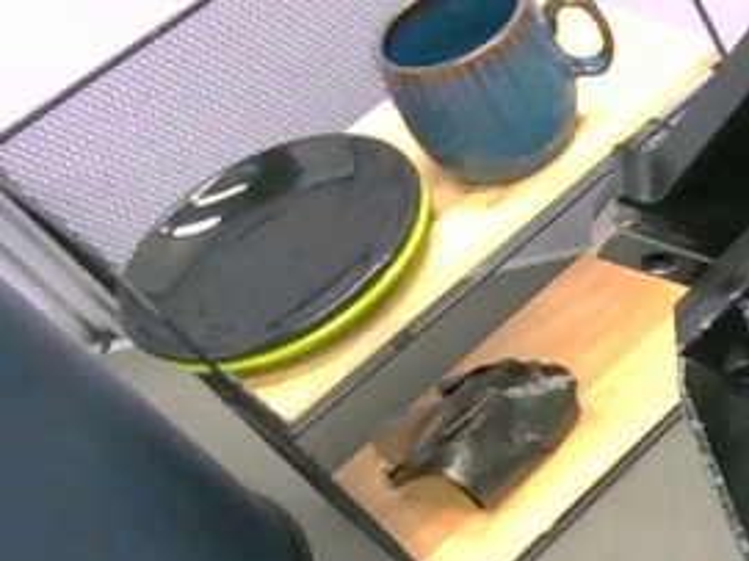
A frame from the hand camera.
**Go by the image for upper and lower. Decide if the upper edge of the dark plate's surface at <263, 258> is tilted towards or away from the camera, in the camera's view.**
away from the camera

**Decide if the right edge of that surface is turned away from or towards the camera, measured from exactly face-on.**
towards the camera

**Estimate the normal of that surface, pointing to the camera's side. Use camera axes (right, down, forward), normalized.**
x=-0.46, y=-0.67, z=-0.58

